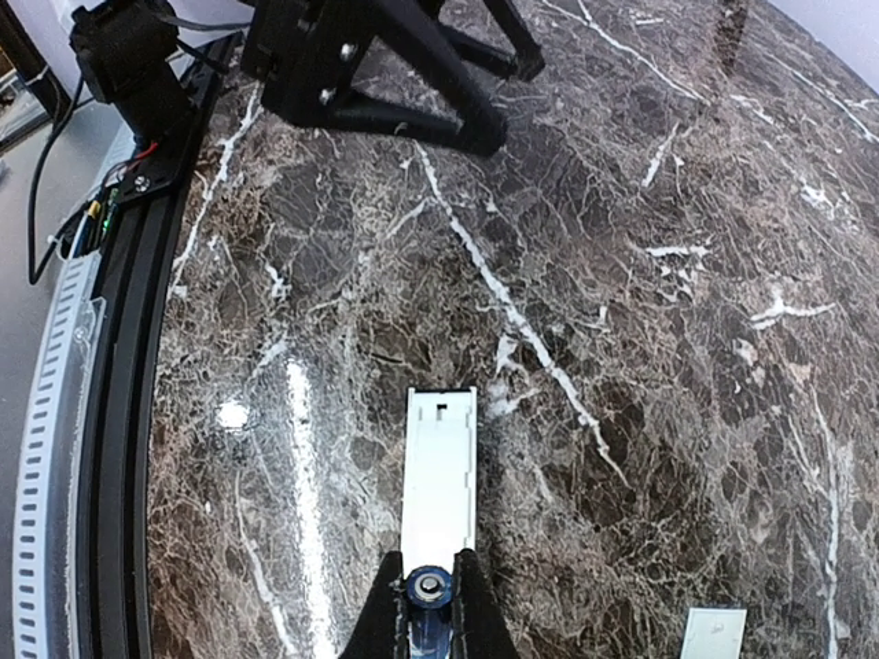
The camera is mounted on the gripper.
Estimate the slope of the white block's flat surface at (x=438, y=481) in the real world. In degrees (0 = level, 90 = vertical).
0°

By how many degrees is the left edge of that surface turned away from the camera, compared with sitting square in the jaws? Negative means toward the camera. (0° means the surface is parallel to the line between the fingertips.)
7

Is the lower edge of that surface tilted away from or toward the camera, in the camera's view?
toward

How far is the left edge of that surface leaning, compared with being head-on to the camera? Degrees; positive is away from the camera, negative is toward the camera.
6

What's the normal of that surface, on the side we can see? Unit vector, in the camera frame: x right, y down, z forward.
(-0.11, -0.48, -0.87)

